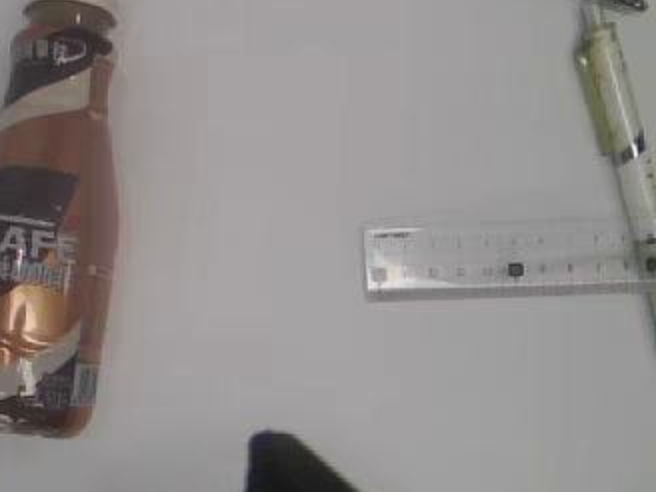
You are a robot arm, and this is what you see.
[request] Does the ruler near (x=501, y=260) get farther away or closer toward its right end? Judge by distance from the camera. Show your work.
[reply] Ends: right (x=654, y=254); left (x=364, y=264)
Axis, left to right (right, down, forward): [0.96, -0.04, 0.29]
Result: farther away
